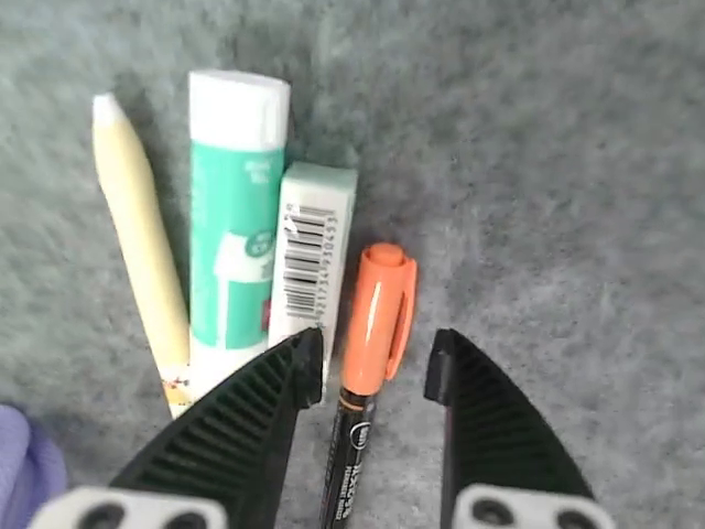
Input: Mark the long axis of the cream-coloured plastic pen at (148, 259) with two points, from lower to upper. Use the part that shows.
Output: (186, 413) and (106, 94)
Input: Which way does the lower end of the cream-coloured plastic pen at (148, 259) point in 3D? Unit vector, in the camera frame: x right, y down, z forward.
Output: x=0.08, y=0.93, z=0.37
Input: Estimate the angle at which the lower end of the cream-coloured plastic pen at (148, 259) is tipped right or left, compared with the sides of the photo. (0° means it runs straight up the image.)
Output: Right by 14°.
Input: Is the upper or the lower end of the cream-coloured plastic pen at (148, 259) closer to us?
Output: The upper end.
